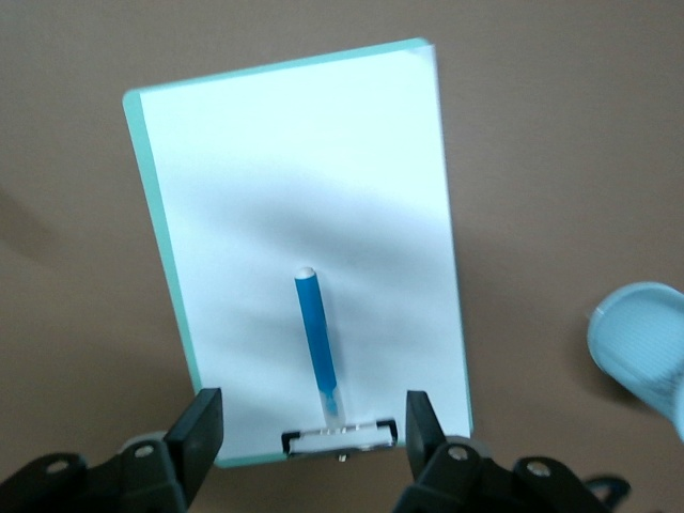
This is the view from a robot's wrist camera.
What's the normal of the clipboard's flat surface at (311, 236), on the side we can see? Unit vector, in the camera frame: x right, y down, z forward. (-0.03, 0.18, -0.98)
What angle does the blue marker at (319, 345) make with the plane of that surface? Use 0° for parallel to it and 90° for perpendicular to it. 5 deg
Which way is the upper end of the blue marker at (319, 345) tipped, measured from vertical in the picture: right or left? left
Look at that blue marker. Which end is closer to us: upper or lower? the upper end
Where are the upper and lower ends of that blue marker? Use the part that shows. (303, 268) and (336, 428)
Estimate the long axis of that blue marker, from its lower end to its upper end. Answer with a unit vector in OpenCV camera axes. (-0.17, -0.95, -0.26)
